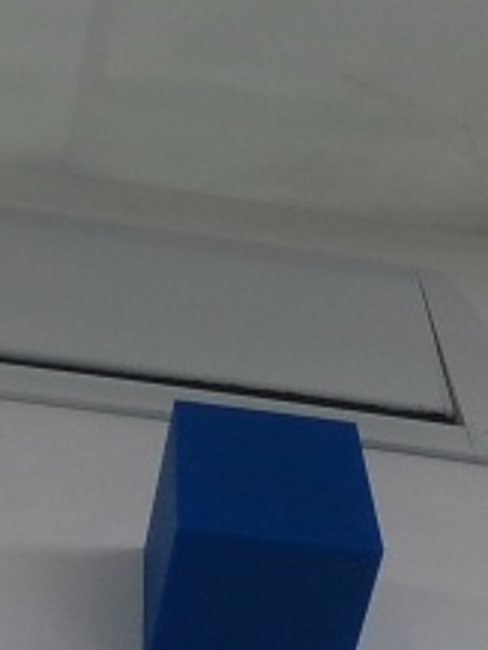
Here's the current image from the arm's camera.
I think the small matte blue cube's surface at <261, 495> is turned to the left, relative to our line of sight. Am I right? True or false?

false

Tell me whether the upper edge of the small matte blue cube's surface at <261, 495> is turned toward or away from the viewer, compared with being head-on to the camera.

away

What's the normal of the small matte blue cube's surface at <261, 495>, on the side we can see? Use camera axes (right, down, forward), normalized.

[0.20, -0.85, -0.49]

